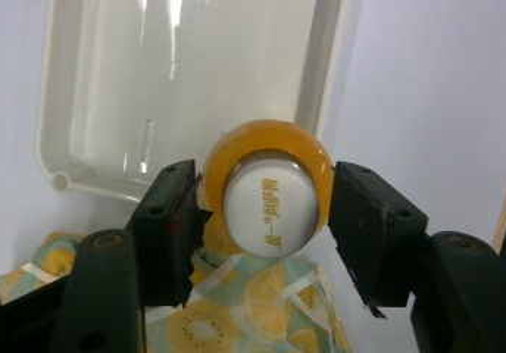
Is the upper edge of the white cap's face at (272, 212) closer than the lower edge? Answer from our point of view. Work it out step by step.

Normal (right, down, forward): [-0.01, 0.24, -0.97]
Result: yes

